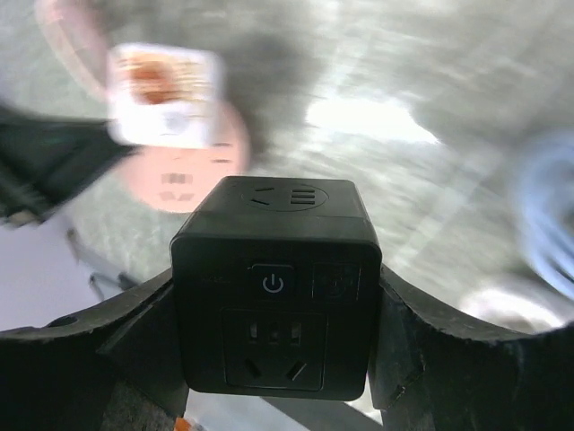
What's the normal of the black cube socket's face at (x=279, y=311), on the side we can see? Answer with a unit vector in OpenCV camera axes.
x=-0.09, y=0.31, z=-0.95
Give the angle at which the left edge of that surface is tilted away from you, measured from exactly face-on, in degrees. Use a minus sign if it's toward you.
7
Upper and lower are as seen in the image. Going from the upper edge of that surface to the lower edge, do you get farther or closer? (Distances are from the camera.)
Farther
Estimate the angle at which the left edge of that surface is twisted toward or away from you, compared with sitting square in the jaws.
3° away
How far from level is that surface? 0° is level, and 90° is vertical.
34°
